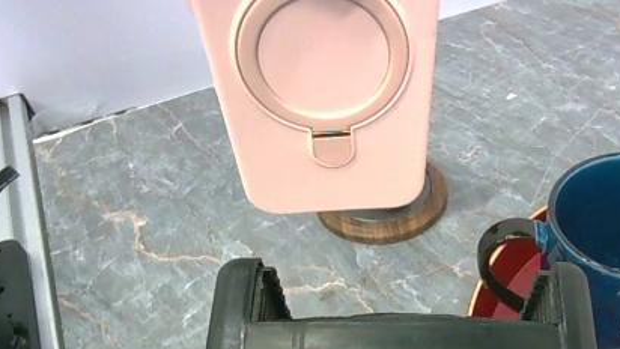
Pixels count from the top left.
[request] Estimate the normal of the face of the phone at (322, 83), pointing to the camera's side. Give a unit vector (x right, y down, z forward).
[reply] x=0.07, y=0.66, z=-0.75
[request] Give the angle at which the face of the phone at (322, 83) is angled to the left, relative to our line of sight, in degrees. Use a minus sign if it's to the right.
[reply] -6
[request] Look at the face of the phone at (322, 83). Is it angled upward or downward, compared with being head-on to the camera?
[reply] down
